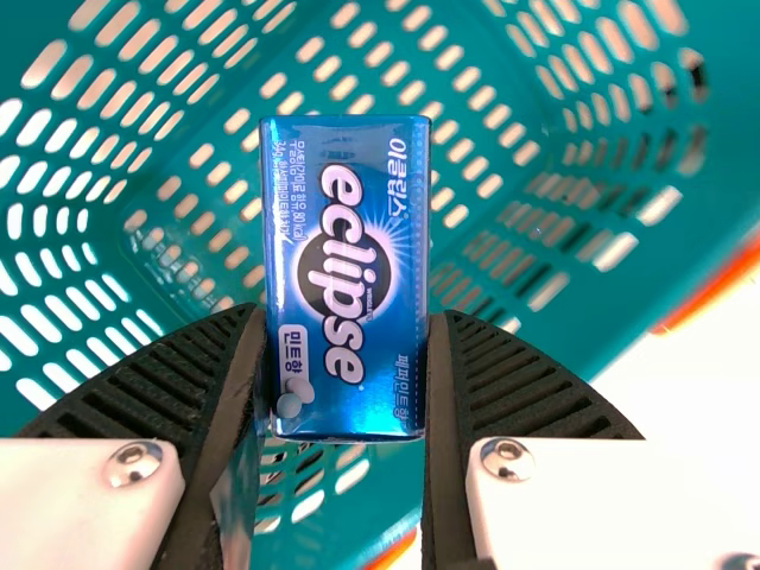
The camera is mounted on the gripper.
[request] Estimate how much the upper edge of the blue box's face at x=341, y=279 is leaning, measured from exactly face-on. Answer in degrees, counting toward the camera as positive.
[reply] 9
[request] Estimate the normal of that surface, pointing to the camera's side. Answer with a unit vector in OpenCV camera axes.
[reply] x=-0.02, y=0.16, z=-0.99
